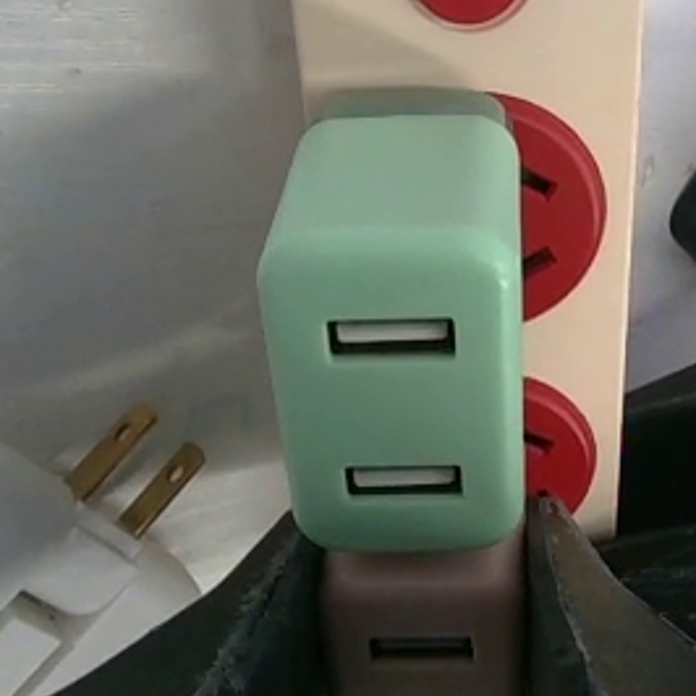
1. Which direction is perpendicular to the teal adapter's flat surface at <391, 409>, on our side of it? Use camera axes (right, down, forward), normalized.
x=-0.06, y=0.53, z=-0.84
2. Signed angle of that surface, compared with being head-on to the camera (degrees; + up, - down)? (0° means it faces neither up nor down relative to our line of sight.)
-36
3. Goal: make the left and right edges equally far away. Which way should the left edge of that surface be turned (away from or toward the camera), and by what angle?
Turn it 2 degrees toward the camera.
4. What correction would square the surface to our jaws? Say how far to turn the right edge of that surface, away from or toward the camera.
Turn it 3 degrees toward the camera.
